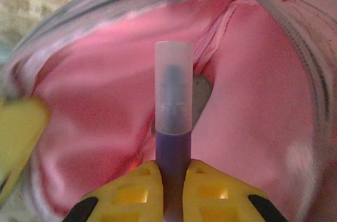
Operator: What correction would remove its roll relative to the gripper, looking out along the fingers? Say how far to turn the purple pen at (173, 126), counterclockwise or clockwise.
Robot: Turn it 2° CCW
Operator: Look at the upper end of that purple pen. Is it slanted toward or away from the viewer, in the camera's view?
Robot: Toward
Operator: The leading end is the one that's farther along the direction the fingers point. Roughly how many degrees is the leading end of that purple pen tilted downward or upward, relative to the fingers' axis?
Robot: 67° up
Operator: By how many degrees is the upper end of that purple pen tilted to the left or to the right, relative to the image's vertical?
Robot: 1° right
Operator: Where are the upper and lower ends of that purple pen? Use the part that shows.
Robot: (174, 41) and (172, 221)
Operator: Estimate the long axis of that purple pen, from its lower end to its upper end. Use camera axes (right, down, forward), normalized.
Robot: (0.01, -0.99, -0.12)
